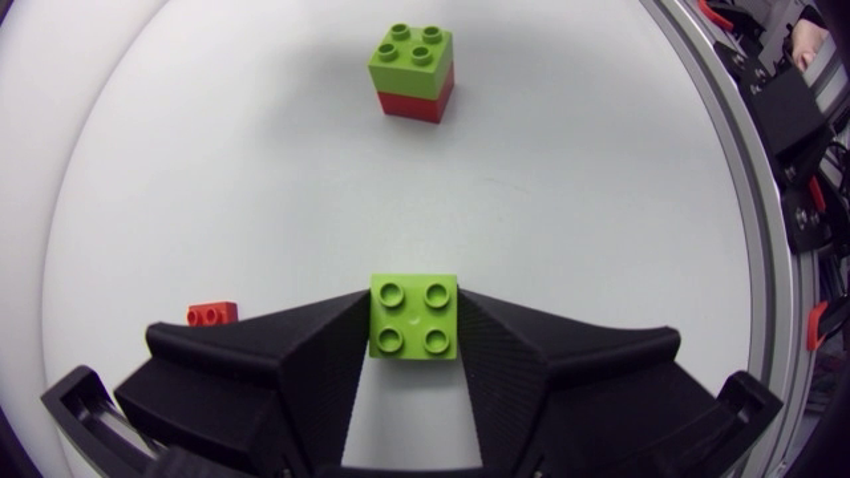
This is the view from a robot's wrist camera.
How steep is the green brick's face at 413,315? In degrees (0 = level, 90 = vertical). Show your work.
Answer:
Normal (right, down, forward): (-0.01, -0.19, -0.98)
Up: (-0.09, -0.24, -0.97)
Result: 6 degrees
